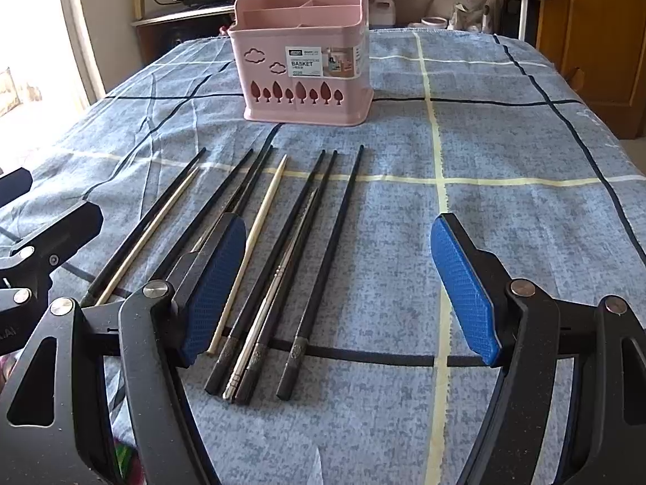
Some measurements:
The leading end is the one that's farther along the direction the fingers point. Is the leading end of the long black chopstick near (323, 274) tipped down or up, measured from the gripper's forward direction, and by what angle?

18° up.

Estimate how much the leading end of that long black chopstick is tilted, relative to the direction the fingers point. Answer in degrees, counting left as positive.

-14

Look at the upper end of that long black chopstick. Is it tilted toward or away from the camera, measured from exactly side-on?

Away.

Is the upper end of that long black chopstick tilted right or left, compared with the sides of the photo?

Right.

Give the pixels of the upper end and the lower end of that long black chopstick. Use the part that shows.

(362, 145) and (281, 399)

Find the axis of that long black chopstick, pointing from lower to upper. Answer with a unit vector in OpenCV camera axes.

x=0.25, y=-0.75, z=0.61

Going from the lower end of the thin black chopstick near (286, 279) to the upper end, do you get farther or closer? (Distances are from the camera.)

Farther.

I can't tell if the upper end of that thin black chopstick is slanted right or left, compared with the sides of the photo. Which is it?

Right.

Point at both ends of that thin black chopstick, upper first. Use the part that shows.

(334, 150) and (239, 404)

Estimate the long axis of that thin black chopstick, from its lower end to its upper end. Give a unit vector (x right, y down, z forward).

x=0.23, y=-0.75, z=0.61

